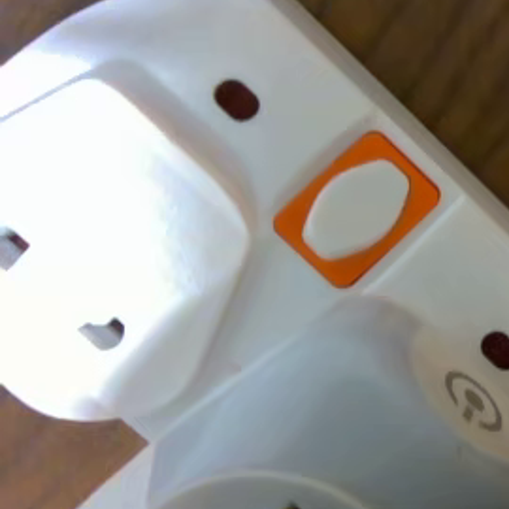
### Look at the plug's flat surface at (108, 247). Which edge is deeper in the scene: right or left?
the left edge

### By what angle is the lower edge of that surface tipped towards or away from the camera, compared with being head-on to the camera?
9° away from the camera

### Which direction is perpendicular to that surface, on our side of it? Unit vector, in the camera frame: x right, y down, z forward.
x=-0.50, y=0.13, z=-0.86

